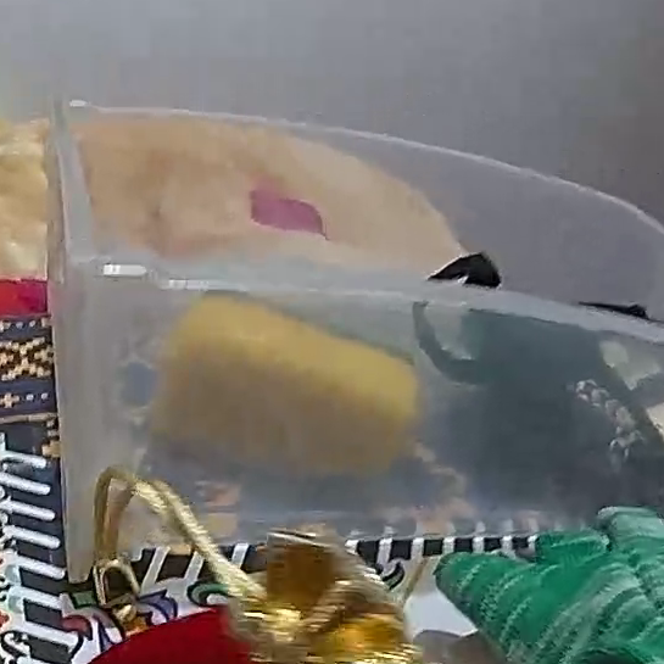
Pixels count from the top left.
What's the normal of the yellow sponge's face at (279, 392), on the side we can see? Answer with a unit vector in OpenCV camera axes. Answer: [0.33, 0.55, -0.77]
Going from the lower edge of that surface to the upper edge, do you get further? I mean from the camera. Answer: Nope.
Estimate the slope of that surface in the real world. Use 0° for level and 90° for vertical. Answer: 85 deg.
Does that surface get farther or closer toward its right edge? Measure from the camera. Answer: Farther.
